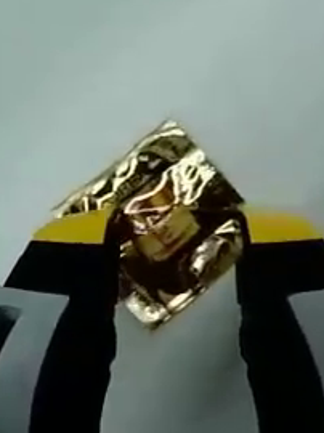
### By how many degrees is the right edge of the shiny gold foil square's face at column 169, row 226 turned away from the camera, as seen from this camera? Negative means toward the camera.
-1

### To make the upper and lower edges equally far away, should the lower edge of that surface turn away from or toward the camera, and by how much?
turn it 2 deg toward the camera

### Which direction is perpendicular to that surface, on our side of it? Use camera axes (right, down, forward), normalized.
(-0.05, 0.01, -1.00)

